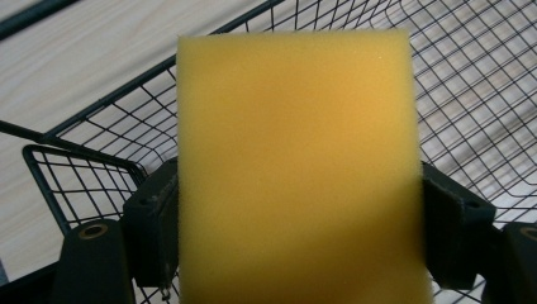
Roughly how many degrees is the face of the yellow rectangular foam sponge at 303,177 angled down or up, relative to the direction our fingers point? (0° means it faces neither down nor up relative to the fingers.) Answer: up by 20 degrees
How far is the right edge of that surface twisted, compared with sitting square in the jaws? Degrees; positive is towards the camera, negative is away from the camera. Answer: -2
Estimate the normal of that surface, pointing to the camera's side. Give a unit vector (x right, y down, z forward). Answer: x=0.03, y=-0.04, z=-1.00
